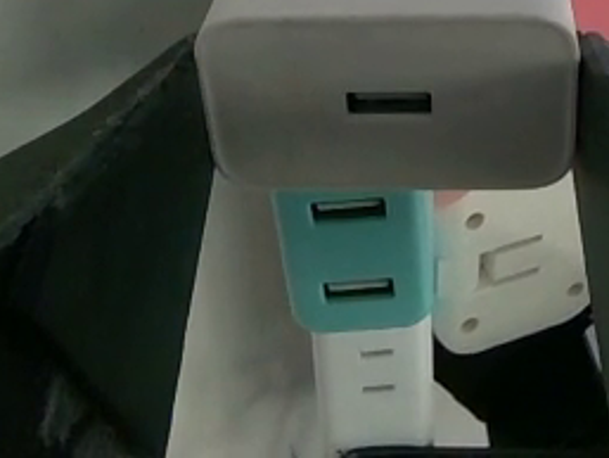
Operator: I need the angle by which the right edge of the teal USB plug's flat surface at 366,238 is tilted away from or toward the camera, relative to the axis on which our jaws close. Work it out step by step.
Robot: Normal (right, down, forward): x=-0.05, y=0.71, z=-0.70
Line between the fingertips: x=0.99, y=0.02, z=-0.13
Result: Away from the camera by 4°.
